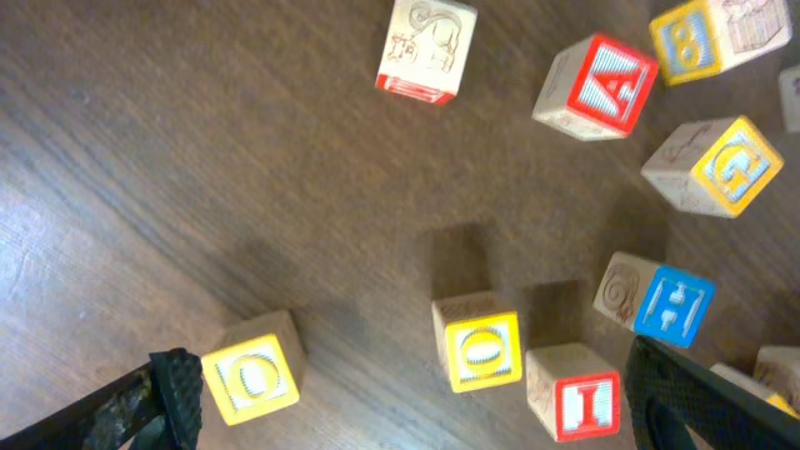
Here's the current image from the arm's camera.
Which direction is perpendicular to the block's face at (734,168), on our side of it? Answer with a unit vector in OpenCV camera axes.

x=0.04, y=0.08, z=-1.00

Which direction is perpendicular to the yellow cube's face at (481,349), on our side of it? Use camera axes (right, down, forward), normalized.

x=0.09, y=0.15, z=-0.98

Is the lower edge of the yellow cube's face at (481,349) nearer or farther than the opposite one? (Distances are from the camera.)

farther

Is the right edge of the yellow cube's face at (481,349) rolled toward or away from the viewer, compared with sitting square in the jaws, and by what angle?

away from the viewer by 5°

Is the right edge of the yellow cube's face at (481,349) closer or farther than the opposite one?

farther

